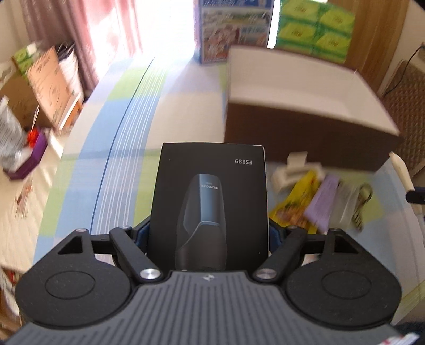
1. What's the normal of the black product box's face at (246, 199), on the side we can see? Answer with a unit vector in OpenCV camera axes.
[0.00, -0.39, -0.92]
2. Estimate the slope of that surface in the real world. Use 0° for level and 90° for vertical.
10°
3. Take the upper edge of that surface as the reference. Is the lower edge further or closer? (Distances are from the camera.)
Closer
